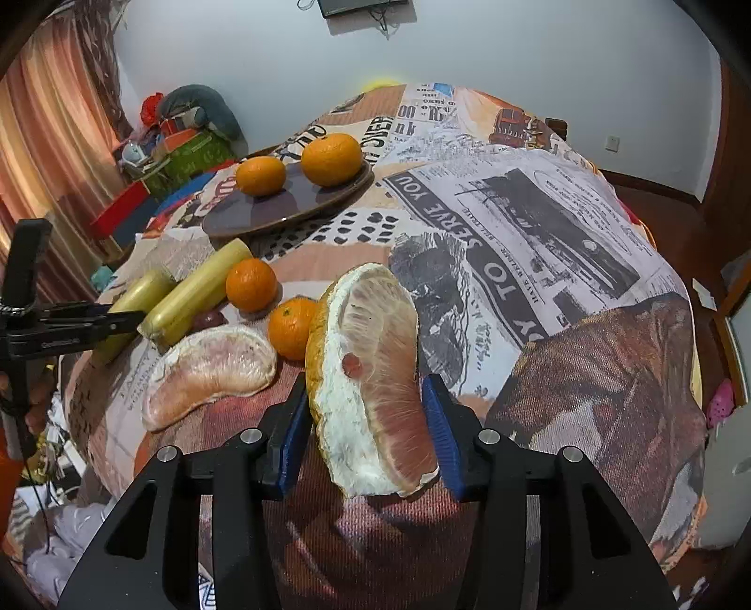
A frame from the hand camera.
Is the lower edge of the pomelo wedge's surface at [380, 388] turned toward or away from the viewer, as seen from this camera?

toward

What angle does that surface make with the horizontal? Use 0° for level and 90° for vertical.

45°

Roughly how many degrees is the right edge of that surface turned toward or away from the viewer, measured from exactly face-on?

away by 41°

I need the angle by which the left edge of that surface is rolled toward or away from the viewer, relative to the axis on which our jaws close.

toward by 36°

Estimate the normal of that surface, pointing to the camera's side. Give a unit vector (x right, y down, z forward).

[0.61, -0.48, -0.63]

